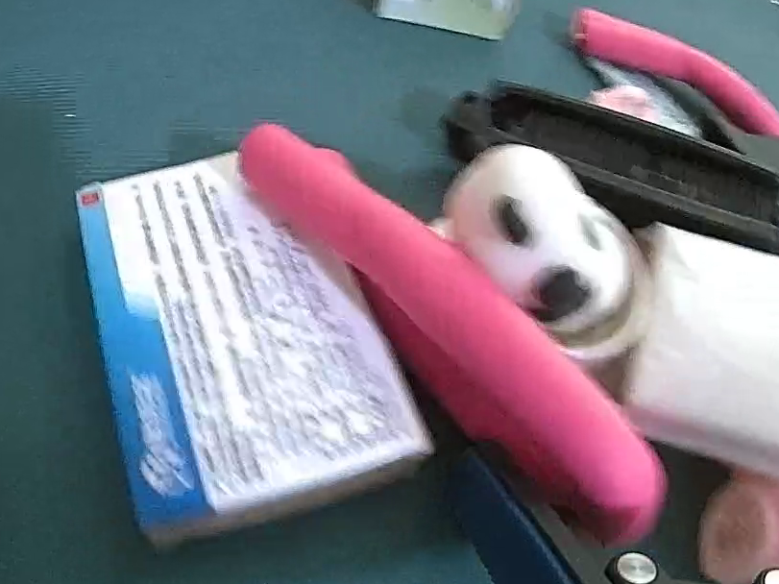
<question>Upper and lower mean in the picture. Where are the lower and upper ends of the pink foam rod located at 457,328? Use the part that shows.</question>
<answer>645,536 and 249,132</answer>
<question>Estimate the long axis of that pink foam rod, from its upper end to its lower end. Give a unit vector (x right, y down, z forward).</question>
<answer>x=0.69, y=0.68, z=-0.26</answer>
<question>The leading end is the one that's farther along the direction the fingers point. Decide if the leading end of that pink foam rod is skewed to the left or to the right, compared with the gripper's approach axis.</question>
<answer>left</answer>
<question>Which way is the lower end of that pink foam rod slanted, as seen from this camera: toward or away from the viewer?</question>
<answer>toward</answer>
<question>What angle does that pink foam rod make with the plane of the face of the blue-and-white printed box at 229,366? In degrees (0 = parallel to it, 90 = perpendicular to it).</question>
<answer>1 degree</answer>
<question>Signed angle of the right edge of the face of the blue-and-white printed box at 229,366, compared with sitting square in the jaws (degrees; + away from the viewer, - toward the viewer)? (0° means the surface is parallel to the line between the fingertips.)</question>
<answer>-6</answer>
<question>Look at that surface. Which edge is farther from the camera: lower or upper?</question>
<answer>upper</answer>
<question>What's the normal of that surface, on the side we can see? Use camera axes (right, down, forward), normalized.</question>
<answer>x=0.17, y=-0.53, z=-0.83</answer>
